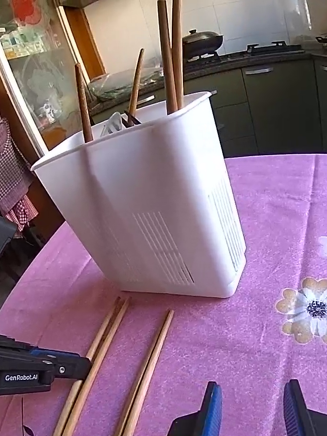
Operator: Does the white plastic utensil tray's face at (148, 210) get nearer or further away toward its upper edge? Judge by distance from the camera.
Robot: nearer
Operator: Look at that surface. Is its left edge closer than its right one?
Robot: no
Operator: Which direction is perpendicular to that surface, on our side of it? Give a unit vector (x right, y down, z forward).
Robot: (-0.41, 0.63, -0.66)
